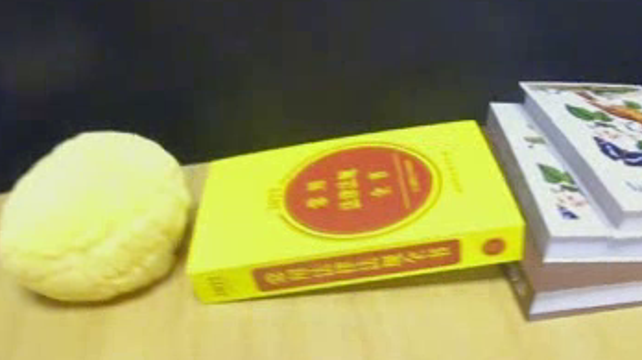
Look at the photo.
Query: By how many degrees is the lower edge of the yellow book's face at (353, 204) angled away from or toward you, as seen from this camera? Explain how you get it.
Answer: Normal (right, down, forward): (-0.20, -0.79, -0.58)
Result: Toward by 51°
